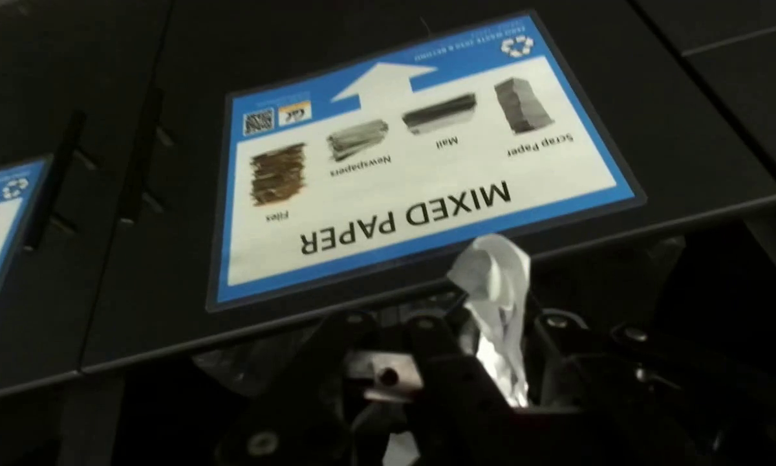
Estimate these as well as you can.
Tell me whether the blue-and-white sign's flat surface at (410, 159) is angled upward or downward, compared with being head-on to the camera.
upward

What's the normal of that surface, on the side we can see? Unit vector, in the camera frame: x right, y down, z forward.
(-0.23, -0.55, -0.80)

